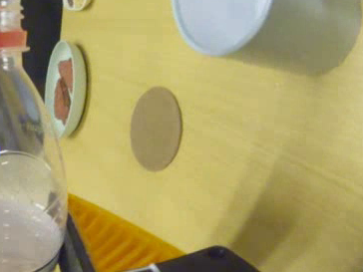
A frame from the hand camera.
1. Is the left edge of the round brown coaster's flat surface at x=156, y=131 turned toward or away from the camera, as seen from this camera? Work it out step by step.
Normal (right, down, forward): (-0.81, 0.00, -0.59)
Result: away from the camera
